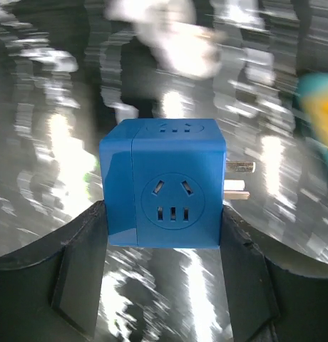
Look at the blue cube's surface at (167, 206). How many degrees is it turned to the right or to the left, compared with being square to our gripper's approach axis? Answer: 4° to the left
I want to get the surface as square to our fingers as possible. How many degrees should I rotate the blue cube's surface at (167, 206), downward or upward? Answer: turn it 32° downward
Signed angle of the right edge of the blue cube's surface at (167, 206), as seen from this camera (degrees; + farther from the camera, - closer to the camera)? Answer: -4
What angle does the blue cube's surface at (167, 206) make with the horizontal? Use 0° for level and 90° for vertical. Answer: 16°
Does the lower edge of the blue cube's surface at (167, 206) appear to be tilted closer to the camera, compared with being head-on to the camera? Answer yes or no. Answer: no
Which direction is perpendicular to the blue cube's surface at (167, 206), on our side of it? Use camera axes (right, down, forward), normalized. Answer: (-0.07, 0.30, -0.95)
